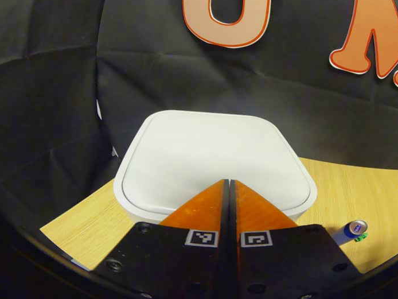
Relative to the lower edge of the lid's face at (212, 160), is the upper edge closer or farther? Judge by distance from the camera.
Farther.
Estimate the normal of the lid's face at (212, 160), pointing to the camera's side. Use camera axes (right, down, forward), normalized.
(0.07, -0.75, -0.66)
